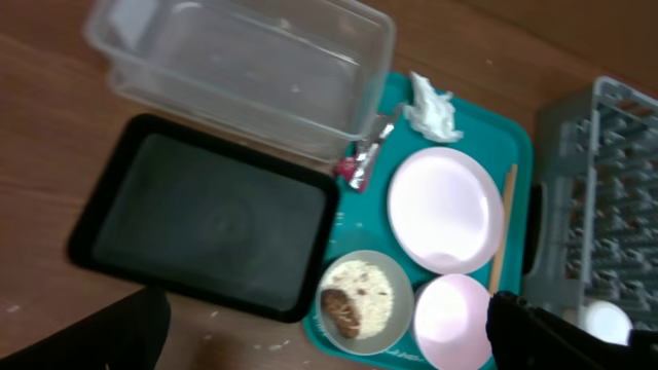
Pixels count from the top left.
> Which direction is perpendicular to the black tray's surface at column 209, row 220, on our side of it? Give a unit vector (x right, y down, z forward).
[0.25, -0.22, -0.94]
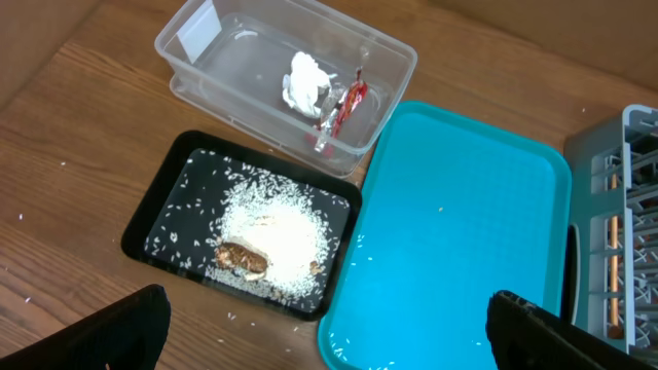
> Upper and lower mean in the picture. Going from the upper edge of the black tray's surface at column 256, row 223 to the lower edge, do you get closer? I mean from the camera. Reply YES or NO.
YES
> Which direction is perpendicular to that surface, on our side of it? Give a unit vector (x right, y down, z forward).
[0.09, -0.33, -0.94]
